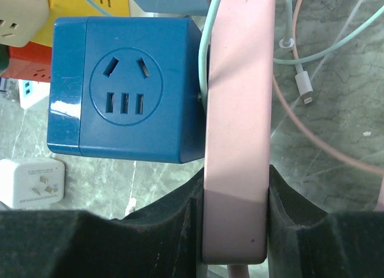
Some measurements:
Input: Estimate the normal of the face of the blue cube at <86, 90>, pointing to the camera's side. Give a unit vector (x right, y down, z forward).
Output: (-0.30, -0.05, -0.95)
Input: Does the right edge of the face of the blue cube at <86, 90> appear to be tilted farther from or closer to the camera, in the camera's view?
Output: closer to the camera
